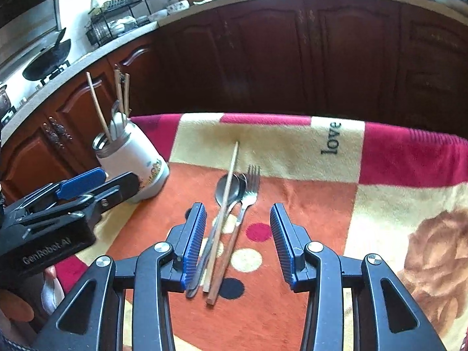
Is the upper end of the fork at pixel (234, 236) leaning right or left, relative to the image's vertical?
right

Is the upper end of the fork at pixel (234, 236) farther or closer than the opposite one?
farther

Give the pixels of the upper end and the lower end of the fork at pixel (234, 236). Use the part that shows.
(259, 166) and (207, 304)

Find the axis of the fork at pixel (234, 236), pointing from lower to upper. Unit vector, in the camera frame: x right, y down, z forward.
x=0.32, y=-0.75, z=0.57

